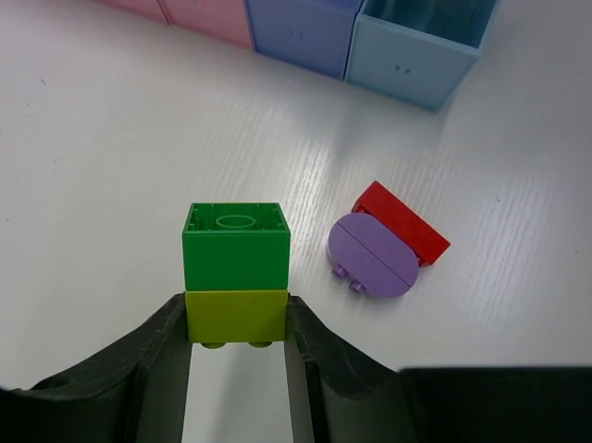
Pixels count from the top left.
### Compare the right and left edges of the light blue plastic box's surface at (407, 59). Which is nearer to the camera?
The right edge.

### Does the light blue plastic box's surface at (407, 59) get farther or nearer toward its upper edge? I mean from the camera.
Nearer.

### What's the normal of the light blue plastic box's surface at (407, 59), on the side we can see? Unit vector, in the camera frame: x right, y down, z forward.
x=-0.38, y=0.91, z=-0.14

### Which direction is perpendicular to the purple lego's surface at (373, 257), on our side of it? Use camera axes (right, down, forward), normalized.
x=-0.02, y=-0.18, z=-0.98

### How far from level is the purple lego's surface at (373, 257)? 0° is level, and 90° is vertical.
1°.

